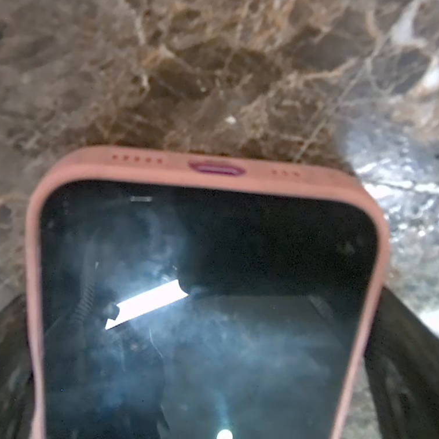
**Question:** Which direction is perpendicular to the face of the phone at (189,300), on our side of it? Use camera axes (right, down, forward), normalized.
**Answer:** x=0.08, y=0.57, z=-0.82

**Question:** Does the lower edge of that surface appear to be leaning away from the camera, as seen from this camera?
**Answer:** Yep

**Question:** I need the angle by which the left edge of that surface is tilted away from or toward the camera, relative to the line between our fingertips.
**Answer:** Toward by 2 deg

